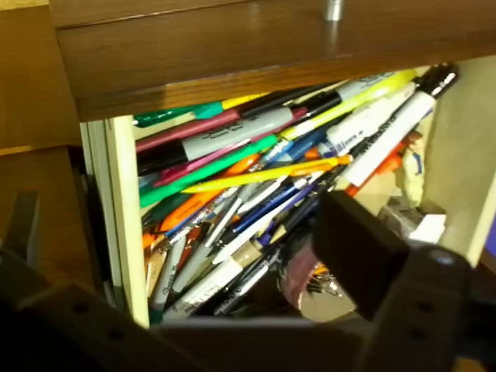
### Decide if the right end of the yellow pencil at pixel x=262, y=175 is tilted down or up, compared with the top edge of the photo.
Up.

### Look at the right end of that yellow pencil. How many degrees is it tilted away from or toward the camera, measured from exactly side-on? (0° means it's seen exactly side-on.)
Away by 17 degrees.

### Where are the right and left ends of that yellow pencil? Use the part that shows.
x=351, y=159 and x=182, y=190

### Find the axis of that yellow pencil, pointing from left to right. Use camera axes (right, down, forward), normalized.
[0.95, -0.19, 0.26]

